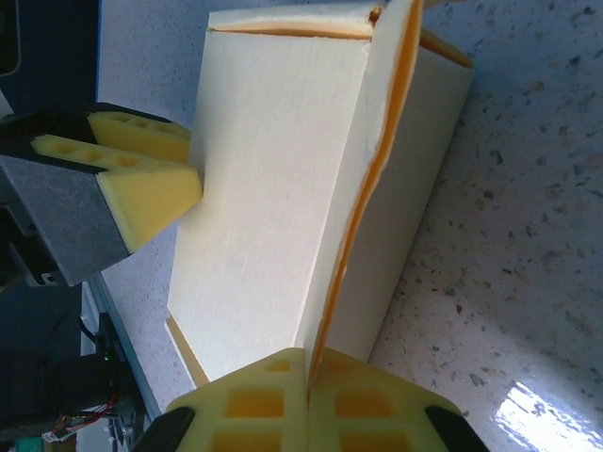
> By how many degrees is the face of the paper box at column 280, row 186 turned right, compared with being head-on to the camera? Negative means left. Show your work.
Normal (right, down, forward): [-0.78, 0.03, -0.62]
Result: -55
